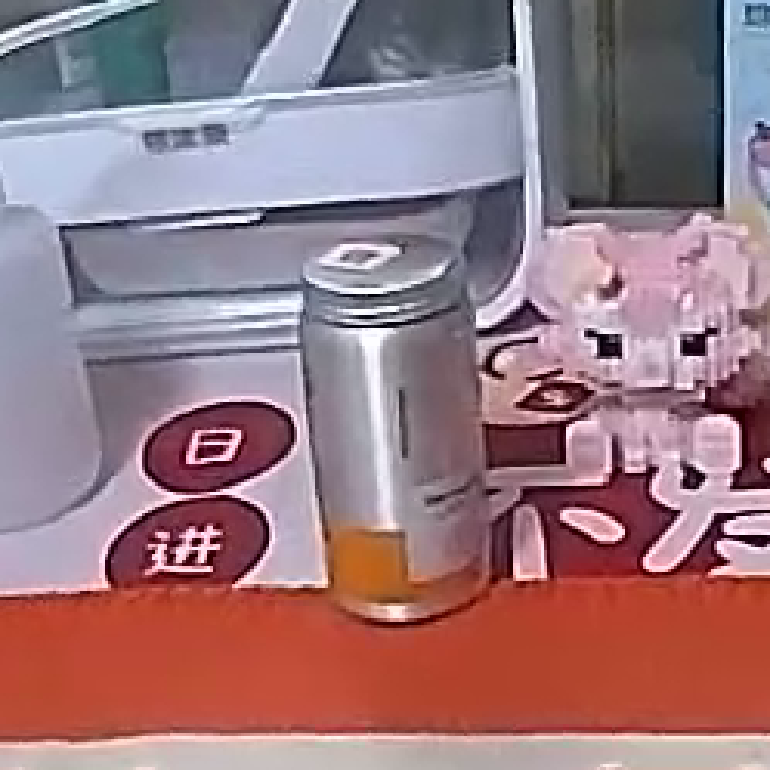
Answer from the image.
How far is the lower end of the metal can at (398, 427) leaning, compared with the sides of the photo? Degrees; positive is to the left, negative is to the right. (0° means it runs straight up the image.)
-8

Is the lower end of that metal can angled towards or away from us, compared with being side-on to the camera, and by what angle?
23° away

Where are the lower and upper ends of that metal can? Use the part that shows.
(424, 618) and (373, 238)

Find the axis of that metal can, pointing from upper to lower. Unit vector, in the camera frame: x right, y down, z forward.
x=0.13, y=0.92, z=0.37

